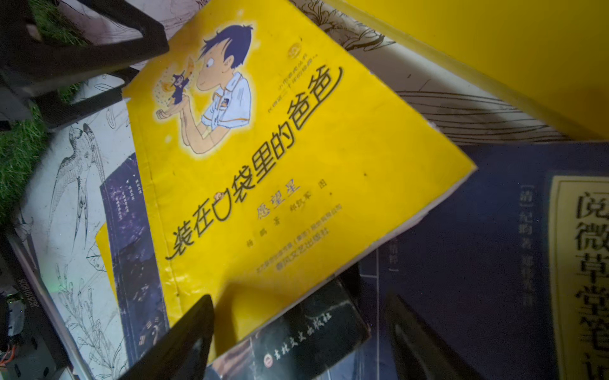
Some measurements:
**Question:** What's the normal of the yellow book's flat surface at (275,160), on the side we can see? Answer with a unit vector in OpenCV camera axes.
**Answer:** (-0.35, -0.27, -0.89)

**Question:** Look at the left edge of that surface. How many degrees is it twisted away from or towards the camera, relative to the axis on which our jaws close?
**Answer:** away by 23°

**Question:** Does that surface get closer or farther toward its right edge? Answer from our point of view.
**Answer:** closer

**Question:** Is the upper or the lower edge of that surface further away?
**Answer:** upper

